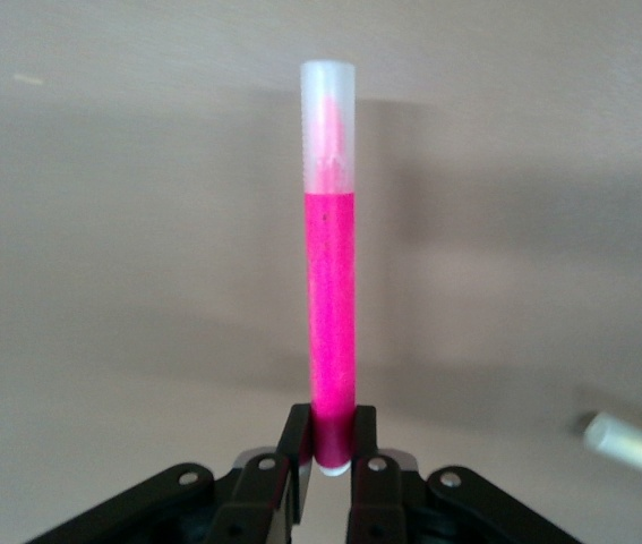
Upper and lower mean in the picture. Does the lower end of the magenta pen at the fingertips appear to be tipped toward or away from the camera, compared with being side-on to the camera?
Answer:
away
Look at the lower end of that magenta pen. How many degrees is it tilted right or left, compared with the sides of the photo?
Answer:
right by 1°
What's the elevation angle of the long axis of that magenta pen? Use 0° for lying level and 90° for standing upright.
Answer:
5°
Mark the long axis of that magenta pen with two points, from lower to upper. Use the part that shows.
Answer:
(335, 475) and (326, 60)
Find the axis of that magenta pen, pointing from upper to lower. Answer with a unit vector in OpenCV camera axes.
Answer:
x=0.02, y=0.97, z=0.23
